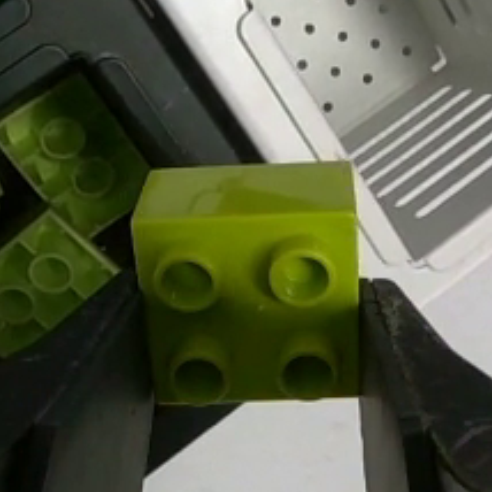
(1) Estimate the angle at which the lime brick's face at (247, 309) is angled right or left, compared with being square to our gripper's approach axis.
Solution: 2° right.
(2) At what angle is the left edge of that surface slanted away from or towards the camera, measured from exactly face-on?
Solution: 2° away from the camera.
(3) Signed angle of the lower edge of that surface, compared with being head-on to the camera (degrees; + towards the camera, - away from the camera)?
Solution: -30
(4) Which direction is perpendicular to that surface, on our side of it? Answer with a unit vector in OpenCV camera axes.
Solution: (-0.03, 0.43, -0.90)
